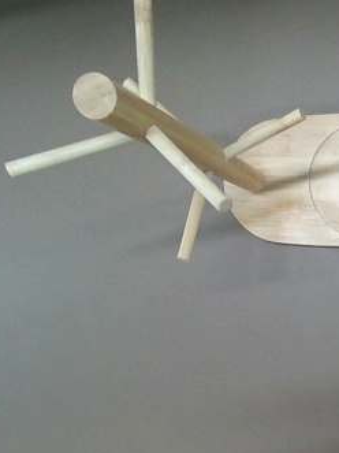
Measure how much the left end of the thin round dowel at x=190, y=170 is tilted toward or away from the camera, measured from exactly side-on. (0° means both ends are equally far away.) 41 degrees away
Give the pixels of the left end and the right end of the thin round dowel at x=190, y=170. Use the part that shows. x=149, y=129 and x=228, y=208
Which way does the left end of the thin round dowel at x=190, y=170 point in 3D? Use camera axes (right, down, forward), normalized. (-0.52, -0.59, 0.62)
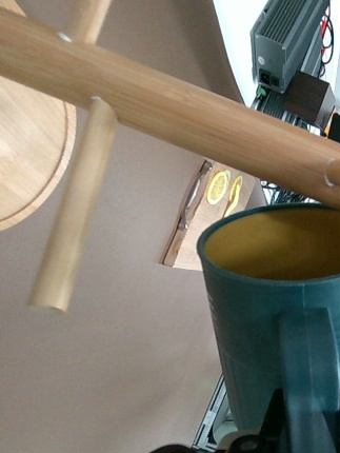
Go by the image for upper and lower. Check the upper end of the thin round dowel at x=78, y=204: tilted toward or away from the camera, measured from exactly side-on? Away
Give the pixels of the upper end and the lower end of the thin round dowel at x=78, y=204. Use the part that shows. x=108, y=103 and x=46, y=308
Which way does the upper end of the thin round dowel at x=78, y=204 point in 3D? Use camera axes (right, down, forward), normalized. (0.18, -0.90, 0.39)
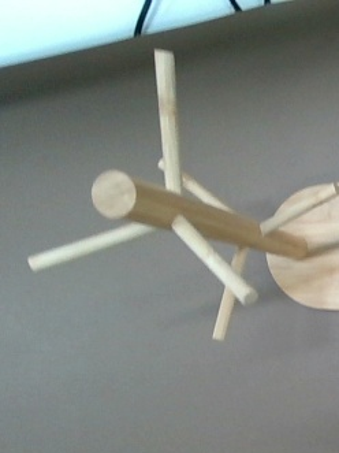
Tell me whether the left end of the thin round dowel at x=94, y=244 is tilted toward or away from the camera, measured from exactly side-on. Away
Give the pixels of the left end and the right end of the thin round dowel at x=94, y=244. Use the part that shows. x=30, y=265 and x=151, y=224
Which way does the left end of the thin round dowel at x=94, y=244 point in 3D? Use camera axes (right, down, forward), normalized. (-0.91, 0.38, 0.18)
